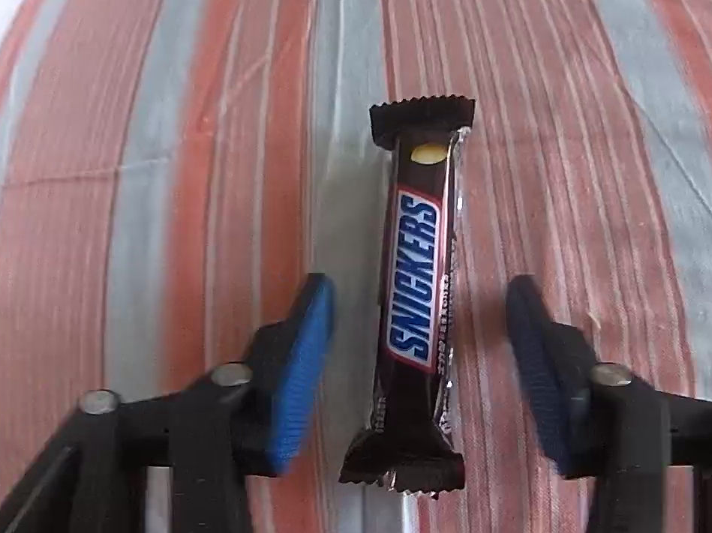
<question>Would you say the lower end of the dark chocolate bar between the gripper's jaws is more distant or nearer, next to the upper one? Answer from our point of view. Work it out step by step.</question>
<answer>Ends: lower (409,492); upper (424,95)
Axis, upper to lower (right, down, forward): [-0.07, 0.98, -0.18]
Result: Nearer.</answer>
